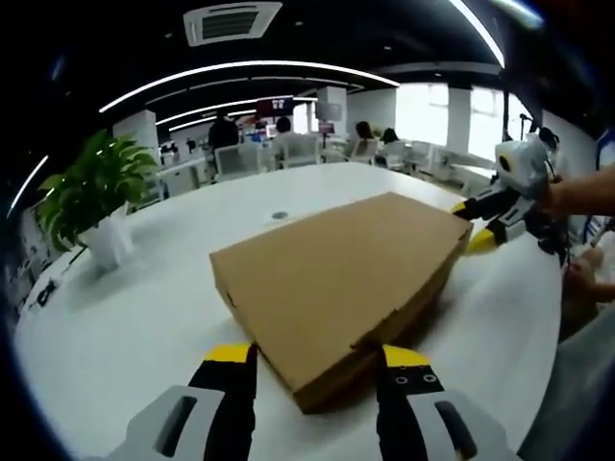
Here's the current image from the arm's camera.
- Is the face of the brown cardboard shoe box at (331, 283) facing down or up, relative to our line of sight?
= up
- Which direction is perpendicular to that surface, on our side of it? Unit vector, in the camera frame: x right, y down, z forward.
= x=-0.05, y=-0.87, z=-0.49
